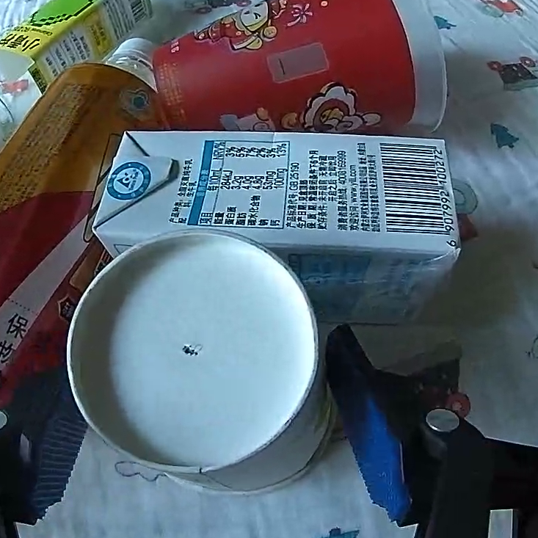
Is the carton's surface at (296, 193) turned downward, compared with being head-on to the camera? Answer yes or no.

No

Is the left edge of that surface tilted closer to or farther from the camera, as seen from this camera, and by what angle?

Farther from the camera by 2 deg

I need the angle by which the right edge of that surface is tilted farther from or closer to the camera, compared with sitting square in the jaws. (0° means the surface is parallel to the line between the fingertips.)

Closer to the camera by 10 deg

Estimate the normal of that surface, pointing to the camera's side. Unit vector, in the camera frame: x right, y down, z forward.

x=-0.07, y=-0.44, z=-0.90

